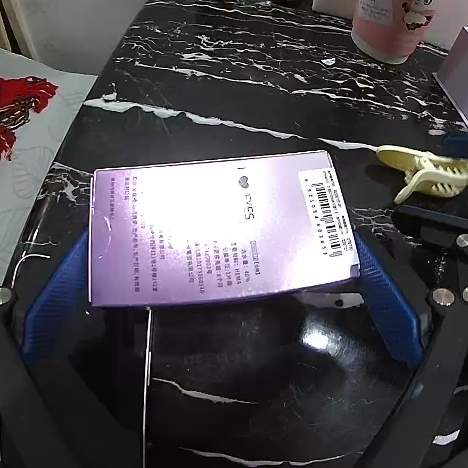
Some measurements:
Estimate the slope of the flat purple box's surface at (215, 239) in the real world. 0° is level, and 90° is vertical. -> 6°
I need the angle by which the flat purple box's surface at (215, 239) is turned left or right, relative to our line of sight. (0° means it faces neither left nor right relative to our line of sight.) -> right by 1°
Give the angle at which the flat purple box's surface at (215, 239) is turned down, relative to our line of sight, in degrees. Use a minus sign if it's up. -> -13
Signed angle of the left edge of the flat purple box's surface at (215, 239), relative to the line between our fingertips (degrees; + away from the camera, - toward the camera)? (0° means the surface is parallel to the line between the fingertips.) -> -1
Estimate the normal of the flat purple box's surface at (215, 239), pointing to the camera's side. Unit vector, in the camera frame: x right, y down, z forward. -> (0.08, -0.25, -0.97)
